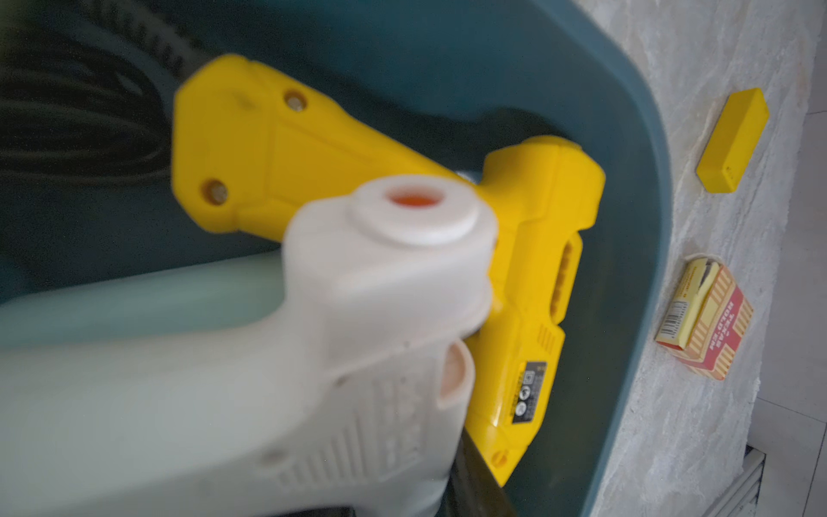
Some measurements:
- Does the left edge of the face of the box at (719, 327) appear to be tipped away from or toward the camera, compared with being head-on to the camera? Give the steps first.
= Normal (right, down, forward): x=0.43, y=0.13, z=-0.90
Result: toward the camera
